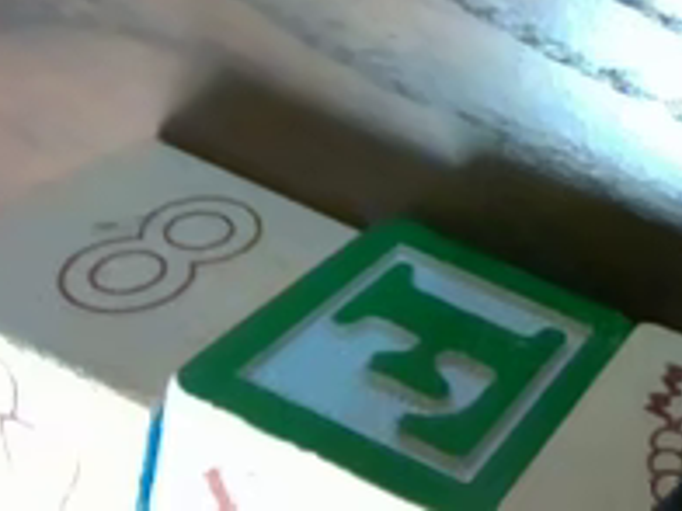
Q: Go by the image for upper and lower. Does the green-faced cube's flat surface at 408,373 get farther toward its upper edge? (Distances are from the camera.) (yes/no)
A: Yes
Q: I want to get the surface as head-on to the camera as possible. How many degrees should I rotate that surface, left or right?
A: Turn it 5° left
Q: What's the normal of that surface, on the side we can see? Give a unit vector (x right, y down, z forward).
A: (0.05, -0.78, -0.62)
